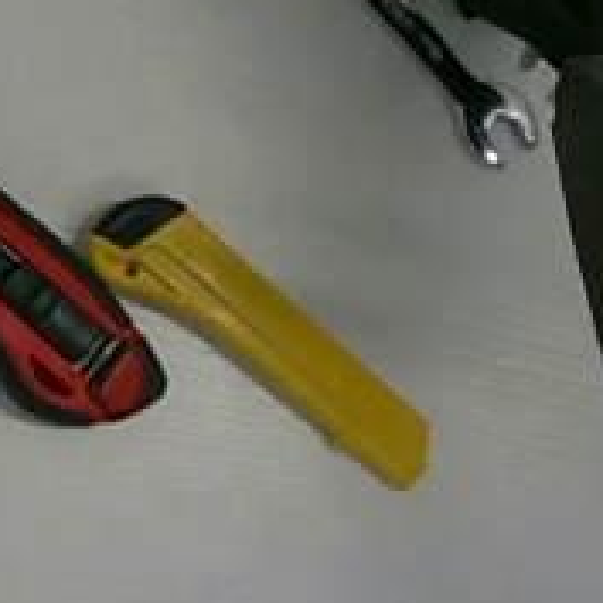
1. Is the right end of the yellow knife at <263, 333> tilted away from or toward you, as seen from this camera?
away from me
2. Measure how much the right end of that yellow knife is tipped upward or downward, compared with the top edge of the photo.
downward by 38°
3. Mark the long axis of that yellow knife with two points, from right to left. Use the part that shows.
<429, 463> and <106, 210>
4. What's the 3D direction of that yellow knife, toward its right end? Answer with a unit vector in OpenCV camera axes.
[0.74, 0.57, 0.35]
